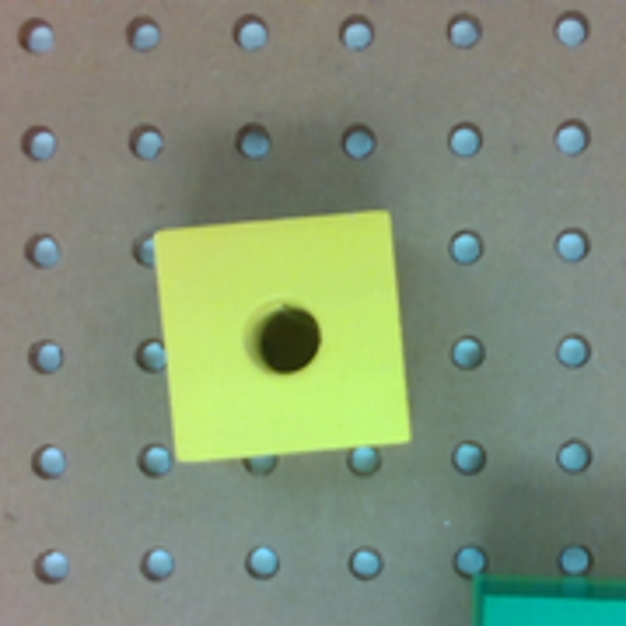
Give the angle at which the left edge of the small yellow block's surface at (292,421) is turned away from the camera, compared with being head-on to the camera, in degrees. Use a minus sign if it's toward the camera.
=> 4
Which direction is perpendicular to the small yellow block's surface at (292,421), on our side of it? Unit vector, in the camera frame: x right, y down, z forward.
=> x=-0.05, y=-0.06, z=-1.00
